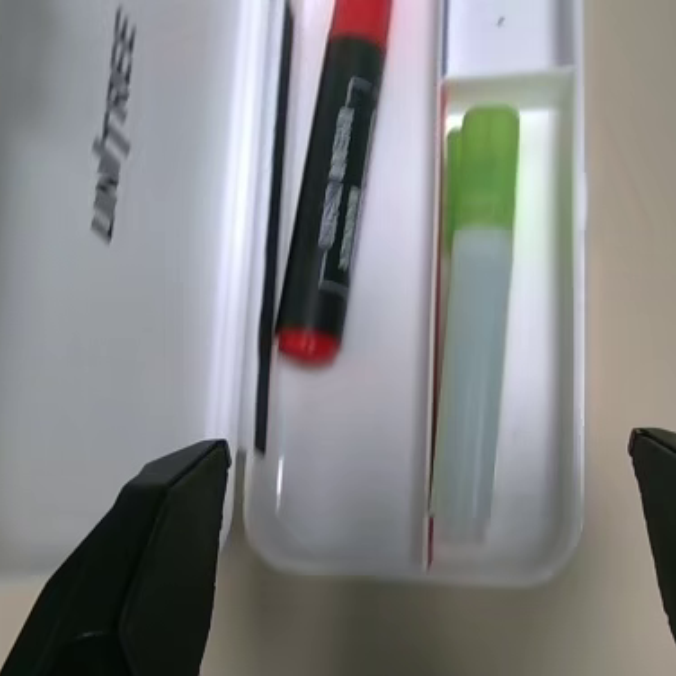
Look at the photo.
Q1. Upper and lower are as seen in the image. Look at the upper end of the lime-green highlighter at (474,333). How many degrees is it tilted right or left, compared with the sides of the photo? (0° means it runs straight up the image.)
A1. Right by 5 deg.

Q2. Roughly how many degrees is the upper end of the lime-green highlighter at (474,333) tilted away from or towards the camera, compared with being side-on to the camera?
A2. Away by 10 deg.

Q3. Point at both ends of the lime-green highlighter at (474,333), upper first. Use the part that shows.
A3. (492,106) and (456,543)

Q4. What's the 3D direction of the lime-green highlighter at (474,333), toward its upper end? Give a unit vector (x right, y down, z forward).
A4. x=0.09, y=-0.99, z=0.13

